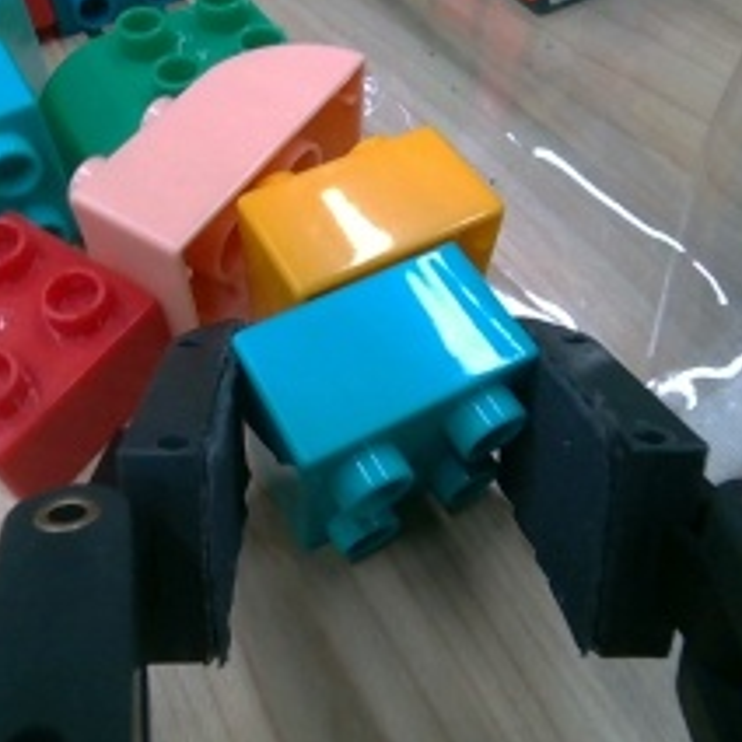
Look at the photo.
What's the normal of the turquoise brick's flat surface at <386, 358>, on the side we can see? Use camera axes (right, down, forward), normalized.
[0.01, -0.44, -0.90]
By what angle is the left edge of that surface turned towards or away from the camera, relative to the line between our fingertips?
Away from the camera by 4°
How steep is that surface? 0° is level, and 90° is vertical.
5°
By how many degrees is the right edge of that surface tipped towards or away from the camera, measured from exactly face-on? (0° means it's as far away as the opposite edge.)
Away from the camera by 2°
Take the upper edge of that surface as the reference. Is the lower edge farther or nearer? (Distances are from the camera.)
Nearer
